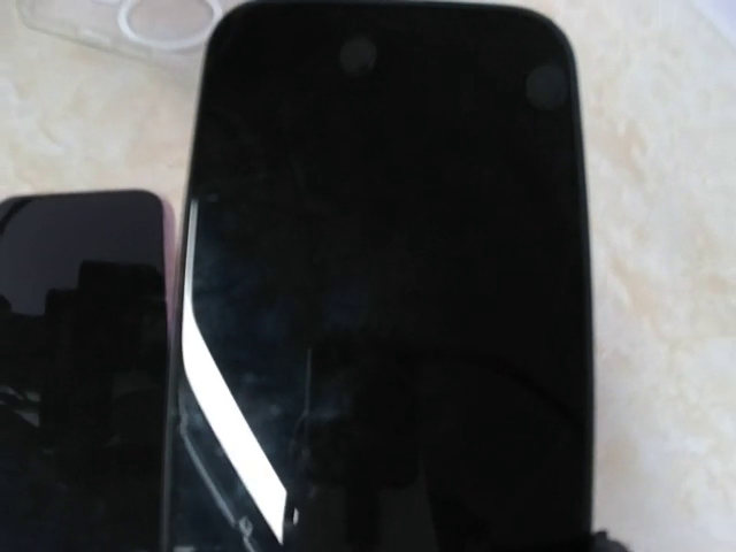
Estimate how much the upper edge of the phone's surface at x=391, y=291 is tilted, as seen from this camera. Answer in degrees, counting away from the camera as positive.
9
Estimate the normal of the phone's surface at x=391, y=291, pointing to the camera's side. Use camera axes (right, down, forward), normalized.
[-0.02, -0.18, -0.98]
